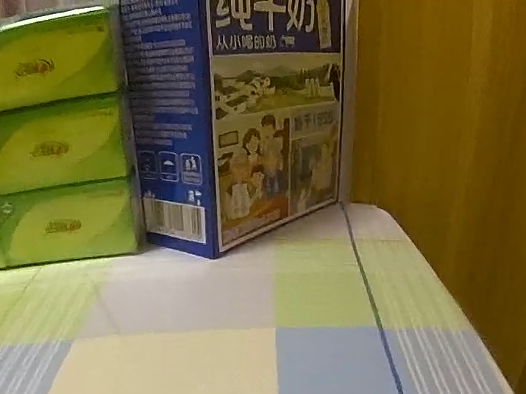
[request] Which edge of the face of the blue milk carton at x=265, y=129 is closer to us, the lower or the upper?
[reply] Upper
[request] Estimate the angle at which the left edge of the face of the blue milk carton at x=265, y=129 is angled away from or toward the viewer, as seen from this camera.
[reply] 54° toward
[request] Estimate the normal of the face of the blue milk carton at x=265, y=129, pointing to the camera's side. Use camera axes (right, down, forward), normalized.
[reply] [0.81, 0.17, -0.57]
